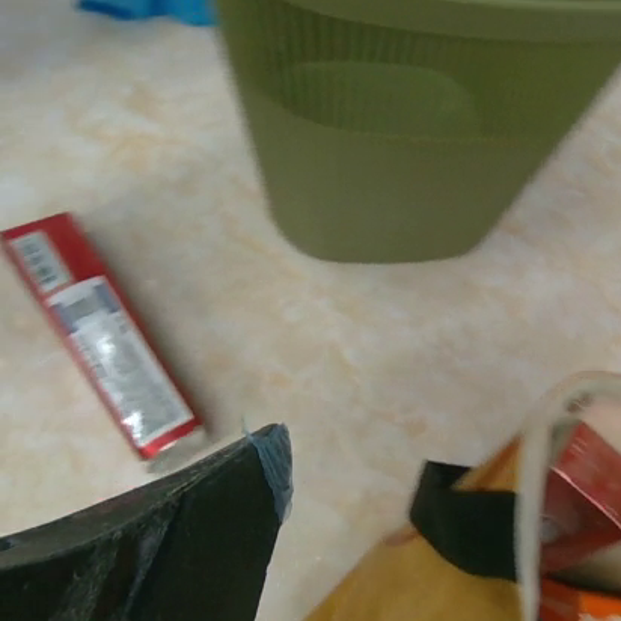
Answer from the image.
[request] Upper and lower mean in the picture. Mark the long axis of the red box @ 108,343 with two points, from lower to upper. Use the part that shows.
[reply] 176,451 and 32,222
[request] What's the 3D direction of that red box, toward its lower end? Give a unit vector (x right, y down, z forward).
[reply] [0.52, 0.80, -0.31]
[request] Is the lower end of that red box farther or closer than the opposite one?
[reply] Closer.
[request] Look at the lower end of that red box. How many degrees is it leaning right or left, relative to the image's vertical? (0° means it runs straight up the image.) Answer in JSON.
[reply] {"direction": "right", "degrees": 32}
